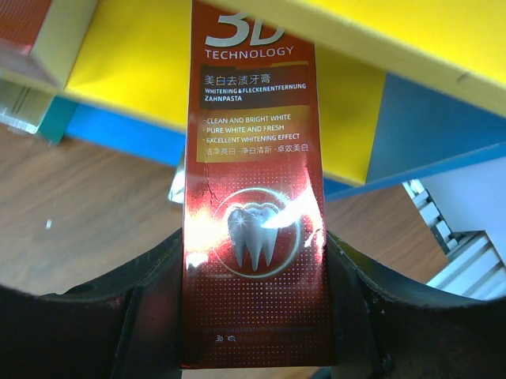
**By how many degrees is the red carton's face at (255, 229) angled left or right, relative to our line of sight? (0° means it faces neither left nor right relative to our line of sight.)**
1 deg left

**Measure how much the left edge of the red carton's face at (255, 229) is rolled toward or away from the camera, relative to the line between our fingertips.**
0 deg

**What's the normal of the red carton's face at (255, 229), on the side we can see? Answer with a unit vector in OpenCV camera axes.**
(-0.02, -0.25, -0.97)

